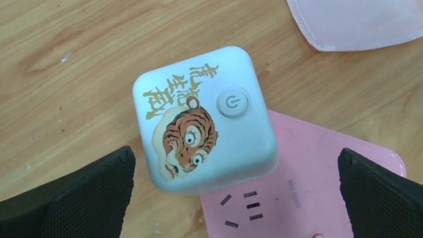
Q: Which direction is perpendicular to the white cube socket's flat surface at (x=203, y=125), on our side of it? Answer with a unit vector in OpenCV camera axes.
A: x=-0.18, y=-0.21, z=-0.96
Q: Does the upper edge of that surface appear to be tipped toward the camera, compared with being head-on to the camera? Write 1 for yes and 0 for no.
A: 0
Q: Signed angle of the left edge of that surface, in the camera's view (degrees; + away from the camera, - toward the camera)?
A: 12
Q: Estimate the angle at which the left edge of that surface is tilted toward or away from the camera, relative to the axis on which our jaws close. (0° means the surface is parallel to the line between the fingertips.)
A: 6 degrees away
